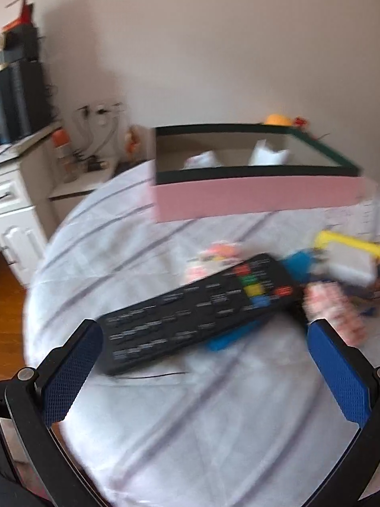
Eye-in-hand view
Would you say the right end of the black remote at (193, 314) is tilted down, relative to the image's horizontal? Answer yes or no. no
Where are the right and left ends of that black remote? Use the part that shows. (289, 270) and (94, 351)
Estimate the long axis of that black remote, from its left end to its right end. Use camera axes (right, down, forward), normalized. [0.92, -0.37, 0.10]
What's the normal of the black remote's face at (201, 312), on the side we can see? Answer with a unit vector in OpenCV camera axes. [-0.16, -0.59, -0.79]
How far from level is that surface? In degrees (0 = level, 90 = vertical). 14 degrees
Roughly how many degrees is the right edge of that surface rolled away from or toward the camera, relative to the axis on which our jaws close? 7 degrees toward the camera
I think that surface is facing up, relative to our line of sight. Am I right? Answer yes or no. yes
